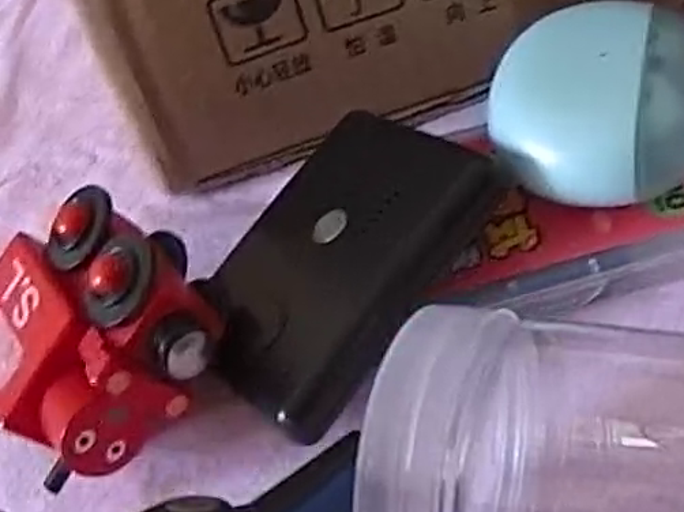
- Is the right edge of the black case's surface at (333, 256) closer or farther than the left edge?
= closer
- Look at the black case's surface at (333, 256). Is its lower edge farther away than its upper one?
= no
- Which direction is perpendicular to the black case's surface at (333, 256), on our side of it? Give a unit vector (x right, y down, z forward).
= [-0.49, -0.58, -0.65]
